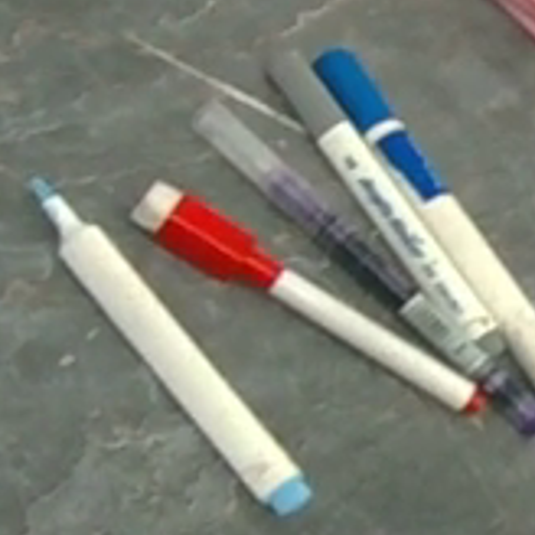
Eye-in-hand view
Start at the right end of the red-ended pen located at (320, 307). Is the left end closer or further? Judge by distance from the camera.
closer
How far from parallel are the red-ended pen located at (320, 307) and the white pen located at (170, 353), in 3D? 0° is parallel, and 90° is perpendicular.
31°
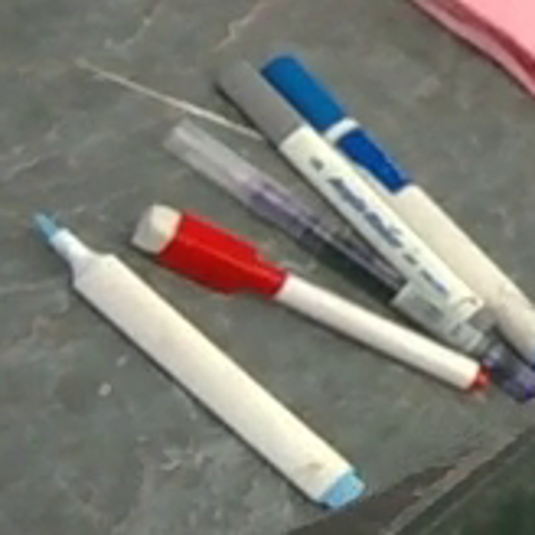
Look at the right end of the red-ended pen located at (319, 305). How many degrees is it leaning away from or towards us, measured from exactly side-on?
18° away
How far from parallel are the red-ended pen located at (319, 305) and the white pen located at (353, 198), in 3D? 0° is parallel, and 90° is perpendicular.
38°
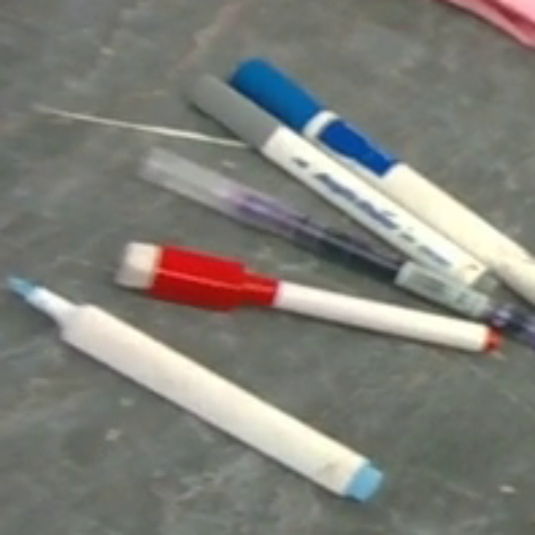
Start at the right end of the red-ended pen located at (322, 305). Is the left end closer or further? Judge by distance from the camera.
closer
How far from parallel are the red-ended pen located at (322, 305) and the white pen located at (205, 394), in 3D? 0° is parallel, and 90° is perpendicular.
31°
